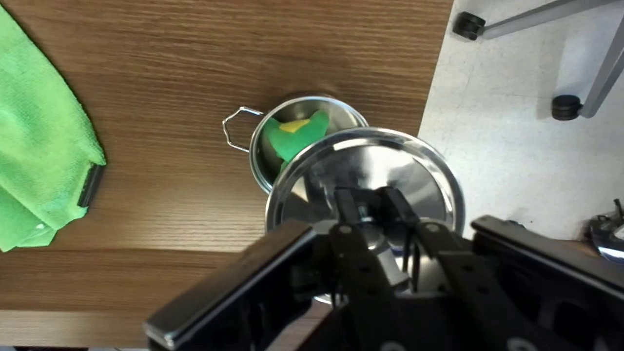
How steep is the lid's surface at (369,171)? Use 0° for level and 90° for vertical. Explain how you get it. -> Normal (right, down, forward): x=-0.02, y=0.30, z=-0.95
Up: x=0.03, y=0.52, z=-0.85
Result: 14 degrees
